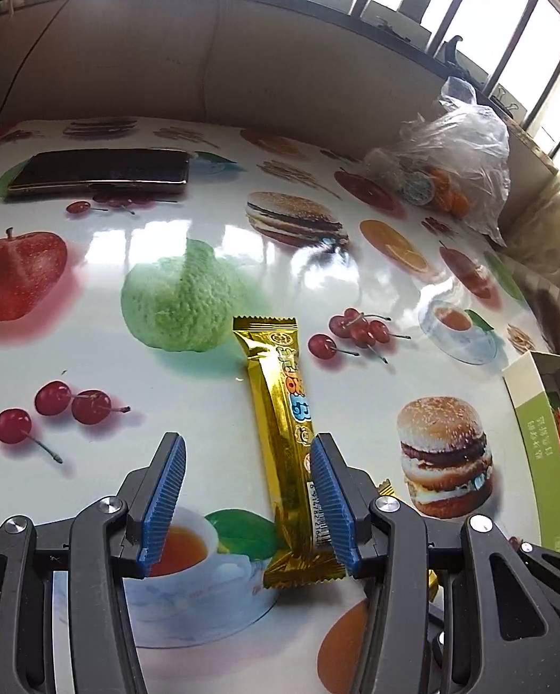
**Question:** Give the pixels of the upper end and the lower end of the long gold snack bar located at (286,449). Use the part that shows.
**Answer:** (265,312) and (304,585)

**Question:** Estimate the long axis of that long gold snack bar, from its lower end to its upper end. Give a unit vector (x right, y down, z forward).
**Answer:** [-0.15, -0.84, 0.52]

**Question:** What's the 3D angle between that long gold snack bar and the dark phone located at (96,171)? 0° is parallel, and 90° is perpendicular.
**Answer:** 86 deg.

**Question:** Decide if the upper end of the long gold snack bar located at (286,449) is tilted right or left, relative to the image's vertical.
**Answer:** Left.

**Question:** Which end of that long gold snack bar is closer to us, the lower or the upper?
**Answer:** Lower.

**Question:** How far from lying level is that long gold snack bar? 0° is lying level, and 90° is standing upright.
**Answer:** 0 deg.

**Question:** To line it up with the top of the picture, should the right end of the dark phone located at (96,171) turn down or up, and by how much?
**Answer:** Turn it 3 deg down.

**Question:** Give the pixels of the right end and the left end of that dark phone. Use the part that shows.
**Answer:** (189,171) and (4,182)

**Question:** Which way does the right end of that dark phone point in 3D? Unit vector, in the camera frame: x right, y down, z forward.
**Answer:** [0.93, -0.02, 0.37]

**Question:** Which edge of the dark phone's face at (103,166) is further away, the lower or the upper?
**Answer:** Upper.

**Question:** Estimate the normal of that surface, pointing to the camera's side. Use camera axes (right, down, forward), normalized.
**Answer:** [0.31, -0.52, -0.80]

